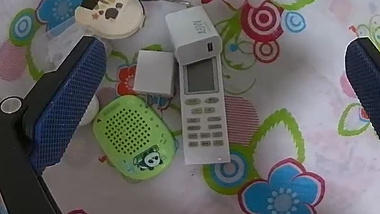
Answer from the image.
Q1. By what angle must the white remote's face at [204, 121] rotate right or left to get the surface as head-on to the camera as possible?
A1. Turn it right by 6°.

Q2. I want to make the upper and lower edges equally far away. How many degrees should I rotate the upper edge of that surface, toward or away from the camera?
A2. Turn it toward the camera by 6°.

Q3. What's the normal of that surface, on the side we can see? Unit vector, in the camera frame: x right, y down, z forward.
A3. x=-0.15, y=-0.15, z=-0.98

